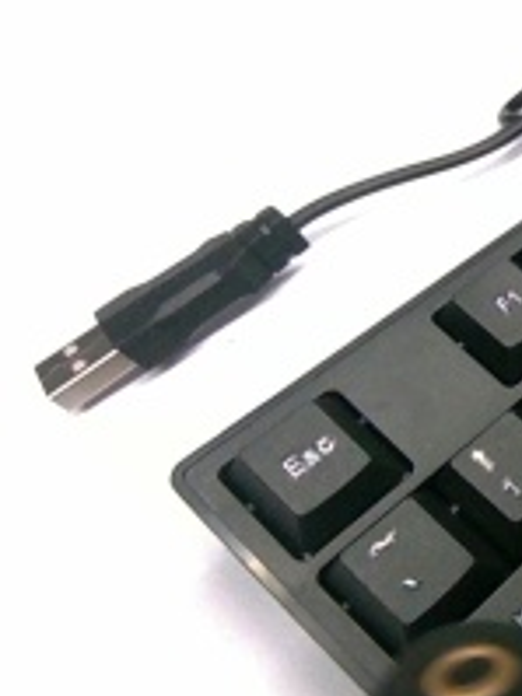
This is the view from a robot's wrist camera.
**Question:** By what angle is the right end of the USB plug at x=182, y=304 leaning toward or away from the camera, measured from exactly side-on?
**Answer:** 0°

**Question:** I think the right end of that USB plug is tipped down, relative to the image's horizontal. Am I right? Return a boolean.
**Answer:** false

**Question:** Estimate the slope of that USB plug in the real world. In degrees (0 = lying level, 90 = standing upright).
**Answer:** 5°

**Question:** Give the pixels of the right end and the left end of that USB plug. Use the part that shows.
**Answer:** x=296, y=226 and x=49, y=395

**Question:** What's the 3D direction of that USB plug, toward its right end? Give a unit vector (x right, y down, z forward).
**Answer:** [0.75, -0.66, 0.02]

